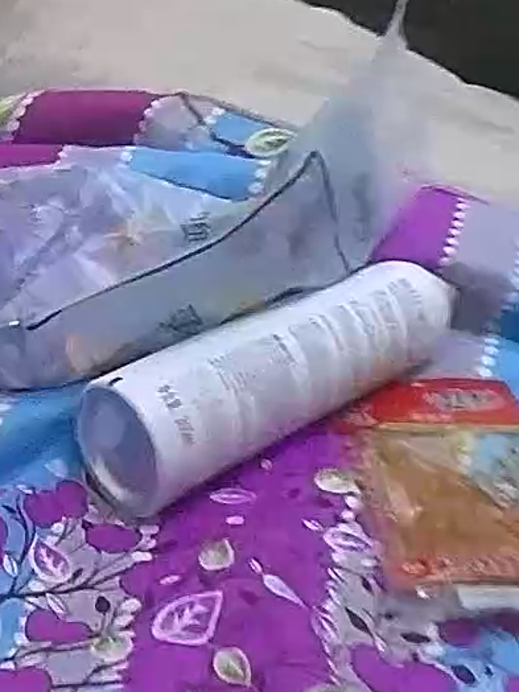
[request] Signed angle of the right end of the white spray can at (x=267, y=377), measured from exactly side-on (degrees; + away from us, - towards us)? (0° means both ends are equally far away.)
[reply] 42
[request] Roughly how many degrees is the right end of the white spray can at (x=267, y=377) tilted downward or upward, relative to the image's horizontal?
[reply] upward by 27°
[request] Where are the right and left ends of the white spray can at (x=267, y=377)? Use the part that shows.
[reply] (x=453, y=288) and (x=87, y=476)
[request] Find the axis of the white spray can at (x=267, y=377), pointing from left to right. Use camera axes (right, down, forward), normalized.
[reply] (0.70, -0.31, 0.64)
